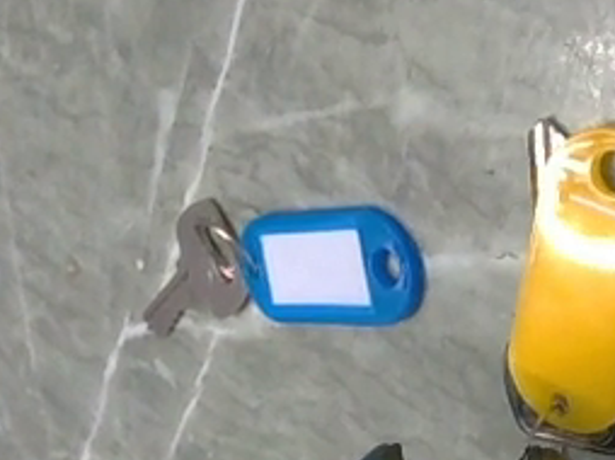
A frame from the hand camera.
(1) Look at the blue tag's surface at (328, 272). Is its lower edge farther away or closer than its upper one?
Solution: farther away
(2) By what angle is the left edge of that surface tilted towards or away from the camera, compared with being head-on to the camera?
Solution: away by 49°
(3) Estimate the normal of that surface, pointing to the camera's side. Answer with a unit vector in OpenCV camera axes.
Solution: x=-0.74, y=0.24, z=-0.63
